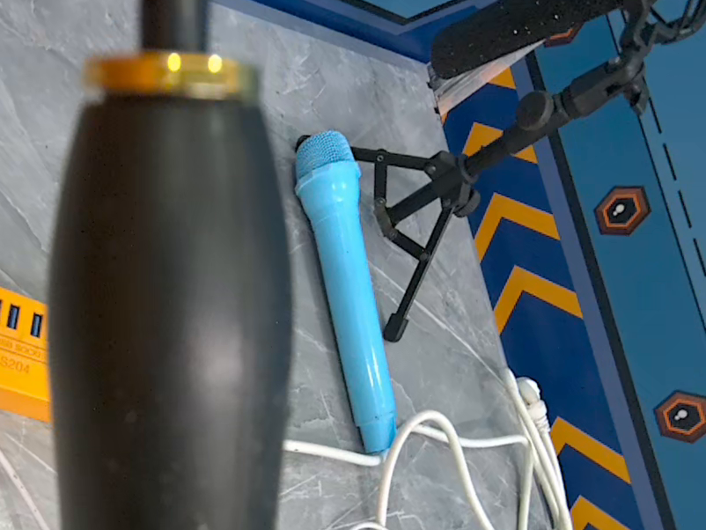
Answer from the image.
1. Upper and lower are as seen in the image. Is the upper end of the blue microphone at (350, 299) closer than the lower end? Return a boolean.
False
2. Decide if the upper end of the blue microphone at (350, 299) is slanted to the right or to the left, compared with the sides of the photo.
Left.
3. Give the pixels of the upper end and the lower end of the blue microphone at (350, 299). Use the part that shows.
(315, 132) and (383, 456)
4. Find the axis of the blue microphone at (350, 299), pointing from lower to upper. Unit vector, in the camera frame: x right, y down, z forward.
[-0.24, -0.94, 0.22]
